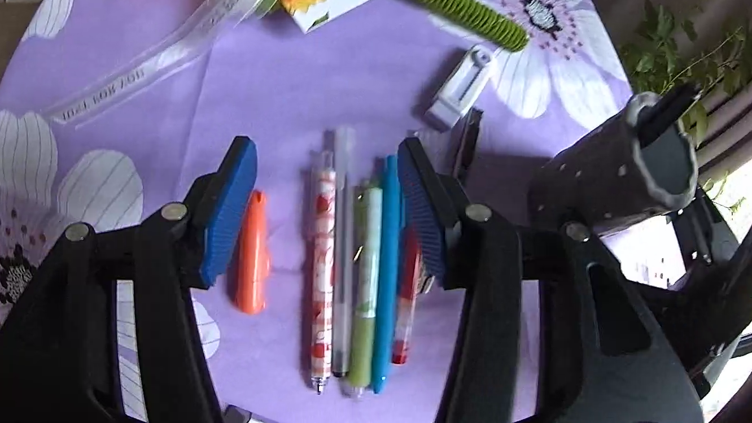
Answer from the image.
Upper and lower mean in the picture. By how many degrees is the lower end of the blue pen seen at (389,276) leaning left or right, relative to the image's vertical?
Left by 4 deg.
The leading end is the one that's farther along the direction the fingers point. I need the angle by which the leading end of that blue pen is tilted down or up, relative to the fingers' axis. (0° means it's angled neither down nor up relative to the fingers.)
Up by 39 deg.
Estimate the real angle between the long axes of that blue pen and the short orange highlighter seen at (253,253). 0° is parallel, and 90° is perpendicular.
5 deg.
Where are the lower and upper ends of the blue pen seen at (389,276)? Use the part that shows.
(377,393) and (394,154)
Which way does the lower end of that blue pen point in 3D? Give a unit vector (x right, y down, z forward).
x=-0.04, y=0.98, z=-0.18
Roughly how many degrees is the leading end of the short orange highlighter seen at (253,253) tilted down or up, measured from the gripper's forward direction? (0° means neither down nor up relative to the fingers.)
Up by 41 deg.
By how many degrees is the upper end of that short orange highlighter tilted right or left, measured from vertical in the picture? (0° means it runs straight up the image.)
Right by 3 deg.
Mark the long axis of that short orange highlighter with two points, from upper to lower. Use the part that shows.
(257,190) and (250,315)
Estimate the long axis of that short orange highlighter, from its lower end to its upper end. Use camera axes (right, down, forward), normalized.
x=-0.03, y=-0.99, z=0.13
